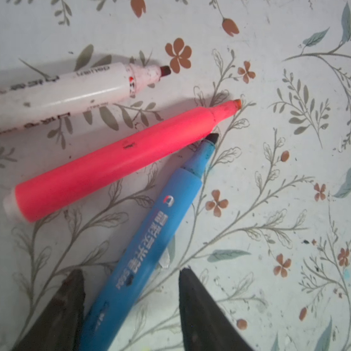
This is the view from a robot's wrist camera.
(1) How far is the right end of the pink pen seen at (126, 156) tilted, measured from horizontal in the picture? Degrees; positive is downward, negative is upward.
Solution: -26
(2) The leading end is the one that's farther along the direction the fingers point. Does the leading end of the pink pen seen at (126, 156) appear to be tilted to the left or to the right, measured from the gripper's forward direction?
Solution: right
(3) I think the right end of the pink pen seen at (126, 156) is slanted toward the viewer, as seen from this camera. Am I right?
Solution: no
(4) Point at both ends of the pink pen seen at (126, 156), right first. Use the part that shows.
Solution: (240, 100) and (7, 215)
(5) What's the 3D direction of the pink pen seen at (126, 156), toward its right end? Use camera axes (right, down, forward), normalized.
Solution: [0.81, -0.43, 0.40]
